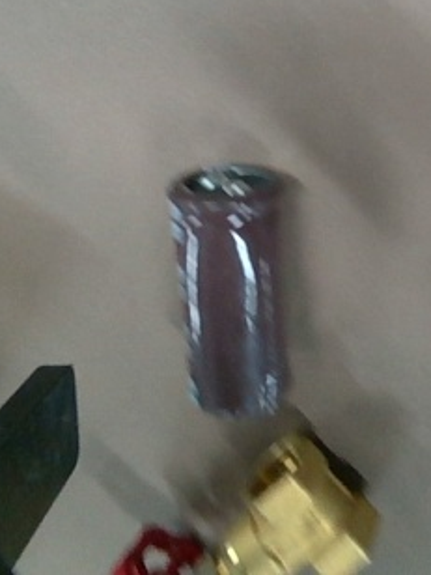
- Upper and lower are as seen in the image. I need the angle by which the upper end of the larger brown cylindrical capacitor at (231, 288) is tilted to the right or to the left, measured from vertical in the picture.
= to the left by 5 degrees
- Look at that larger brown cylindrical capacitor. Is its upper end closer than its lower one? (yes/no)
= yes
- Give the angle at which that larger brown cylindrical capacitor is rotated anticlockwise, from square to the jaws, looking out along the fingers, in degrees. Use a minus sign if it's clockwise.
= 2
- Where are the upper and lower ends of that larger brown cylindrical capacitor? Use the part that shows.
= (221, 165) and (242, 418)
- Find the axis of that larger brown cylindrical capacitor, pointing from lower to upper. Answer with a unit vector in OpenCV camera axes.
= x=-0.10, y=-0.91, z=-0.40
